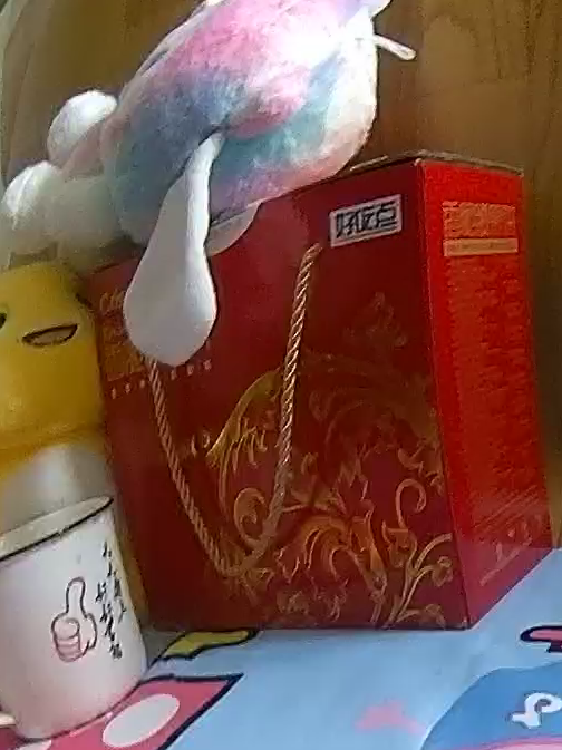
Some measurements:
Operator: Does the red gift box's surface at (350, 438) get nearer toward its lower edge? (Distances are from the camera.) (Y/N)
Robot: N
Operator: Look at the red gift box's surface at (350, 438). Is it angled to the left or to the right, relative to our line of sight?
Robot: Left
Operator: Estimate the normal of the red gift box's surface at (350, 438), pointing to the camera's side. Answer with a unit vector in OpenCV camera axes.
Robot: x=-0.61, y=0.15, z=-0.78
